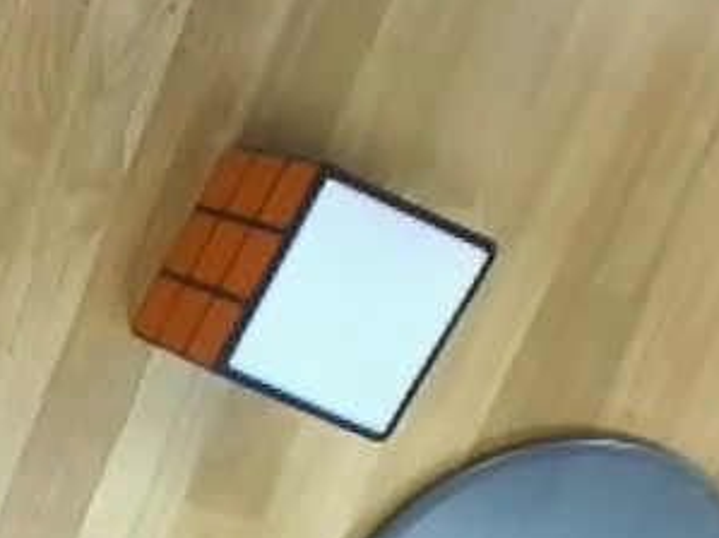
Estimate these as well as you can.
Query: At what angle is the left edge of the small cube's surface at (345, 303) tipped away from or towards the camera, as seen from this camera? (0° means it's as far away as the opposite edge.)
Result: Towards by 27°
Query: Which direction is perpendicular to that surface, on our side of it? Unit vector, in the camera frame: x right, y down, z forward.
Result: (0.46, 0.15, -0.88)
